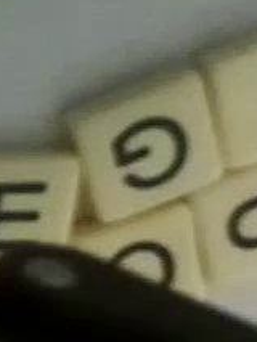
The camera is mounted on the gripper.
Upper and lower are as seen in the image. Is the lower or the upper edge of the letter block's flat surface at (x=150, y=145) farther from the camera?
lower
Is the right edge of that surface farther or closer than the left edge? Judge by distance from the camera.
farther
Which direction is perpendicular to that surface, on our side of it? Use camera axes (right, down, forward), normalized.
[0.49, 0.42, -0.77]
